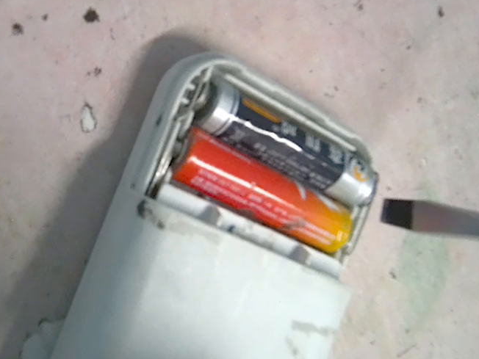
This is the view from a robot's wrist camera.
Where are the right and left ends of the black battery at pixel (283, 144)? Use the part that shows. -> (374, 193) and (202, 100)
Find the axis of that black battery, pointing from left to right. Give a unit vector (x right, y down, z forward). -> (0.78, 0.37, 0.51)
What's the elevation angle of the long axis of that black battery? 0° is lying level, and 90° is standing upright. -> 2 degrees
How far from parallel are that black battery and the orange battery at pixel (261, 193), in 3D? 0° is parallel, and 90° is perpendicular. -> 2 degrees
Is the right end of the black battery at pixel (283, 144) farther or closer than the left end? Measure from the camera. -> farther
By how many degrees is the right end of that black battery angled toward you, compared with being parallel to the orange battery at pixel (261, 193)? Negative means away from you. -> 2
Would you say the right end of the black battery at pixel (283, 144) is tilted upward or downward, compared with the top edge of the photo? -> downward
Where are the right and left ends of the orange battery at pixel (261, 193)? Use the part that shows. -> (349, 238) and (181, 152)
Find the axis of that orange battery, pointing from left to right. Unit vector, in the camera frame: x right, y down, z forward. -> (0.76, 0.37, 0.53)
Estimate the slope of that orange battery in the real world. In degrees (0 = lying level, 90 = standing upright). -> 1 degree
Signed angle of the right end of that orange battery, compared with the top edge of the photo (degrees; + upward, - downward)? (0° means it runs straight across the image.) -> -27
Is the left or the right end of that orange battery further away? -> the right end
